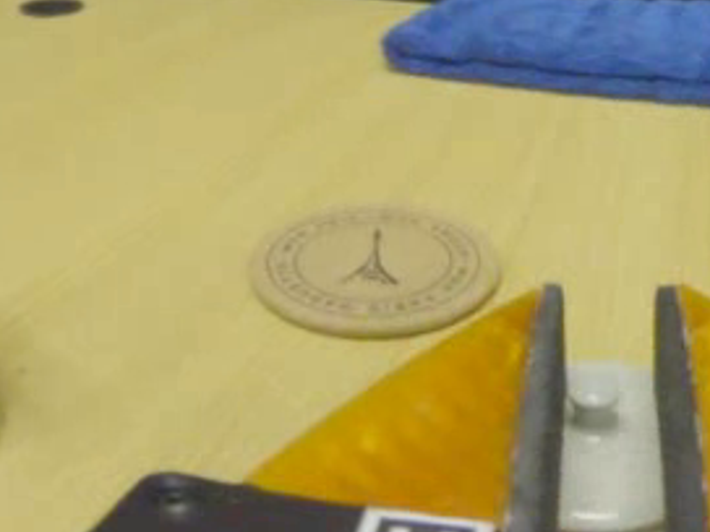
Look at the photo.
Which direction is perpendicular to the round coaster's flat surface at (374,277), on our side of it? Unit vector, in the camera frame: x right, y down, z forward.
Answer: x=-0.08, y=-0.83, z=-0.55
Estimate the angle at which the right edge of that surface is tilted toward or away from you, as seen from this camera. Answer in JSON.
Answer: {"direction": "toward", "degrees": 7}
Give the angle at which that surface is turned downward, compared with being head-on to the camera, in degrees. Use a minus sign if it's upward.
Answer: -55
